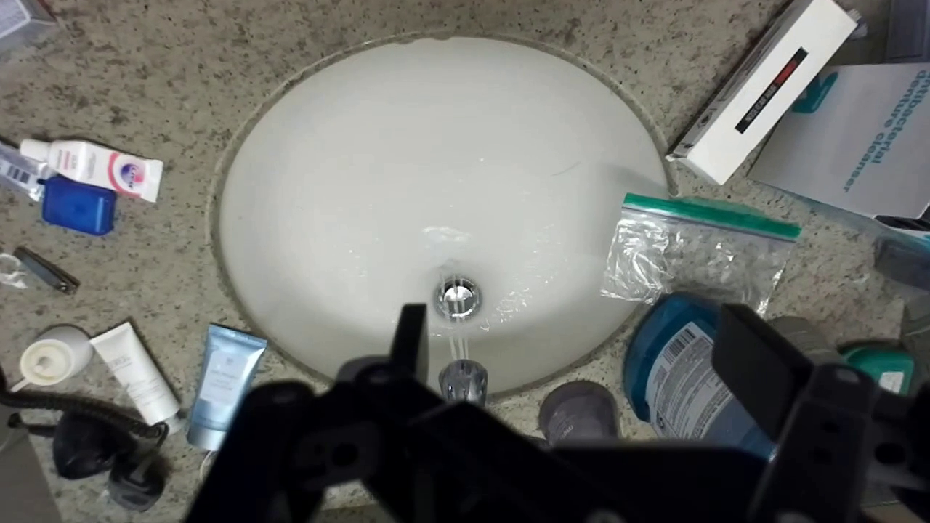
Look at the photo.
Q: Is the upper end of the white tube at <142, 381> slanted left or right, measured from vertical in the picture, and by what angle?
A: 33 degrees left.
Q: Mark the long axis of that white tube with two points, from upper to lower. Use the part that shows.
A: <108, 330> and <174, 431>
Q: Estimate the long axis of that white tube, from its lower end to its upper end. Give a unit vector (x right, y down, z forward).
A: [-0.49, -0.87, -0.10]
